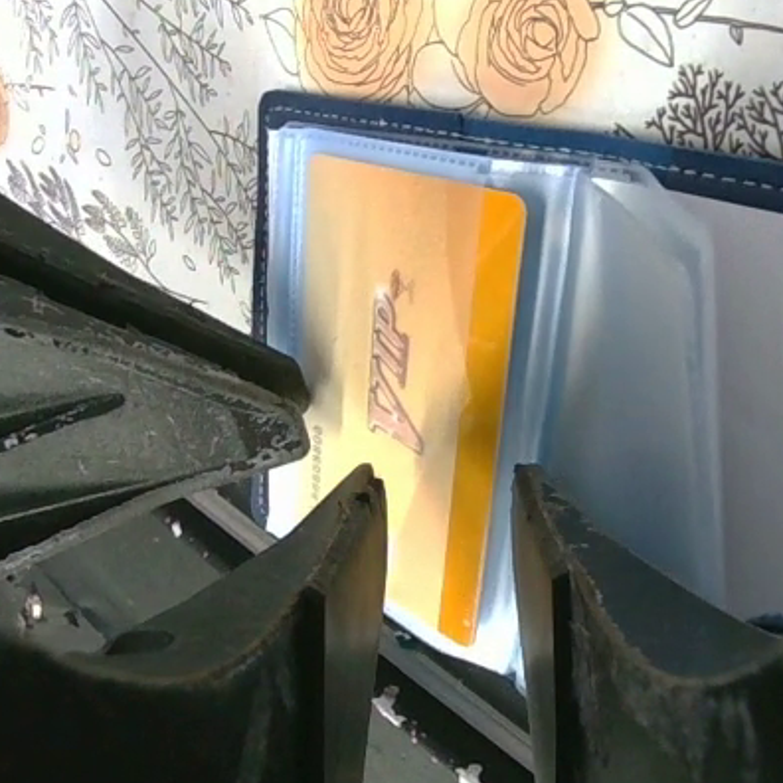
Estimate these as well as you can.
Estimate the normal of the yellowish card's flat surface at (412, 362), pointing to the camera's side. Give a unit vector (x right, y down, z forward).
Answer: (-0.71, 0.21, -0.67)
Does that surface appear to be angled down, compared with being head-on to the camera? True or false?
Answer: true
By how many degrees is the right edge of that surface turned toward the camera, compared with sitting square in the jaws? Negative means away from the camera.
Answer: 41
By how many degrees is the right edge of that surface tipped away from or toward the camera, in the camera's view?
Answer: 45° toward the camera
